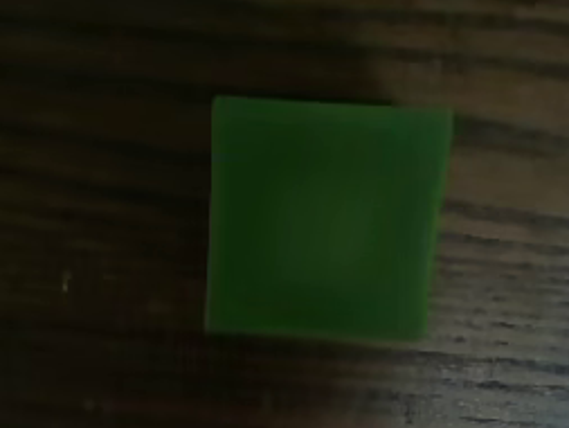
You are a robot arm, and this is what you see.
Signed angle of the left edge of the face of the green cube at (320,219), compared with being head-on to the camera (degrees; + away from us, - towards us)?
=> -5
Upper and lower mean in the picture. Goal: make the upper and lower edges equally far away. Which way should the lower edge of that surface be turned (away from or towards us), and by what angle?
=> turn it towards us by 5°
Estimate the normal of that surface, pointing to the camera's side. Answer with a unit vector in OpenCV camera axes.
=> [0.05, 0.09, -1.00]
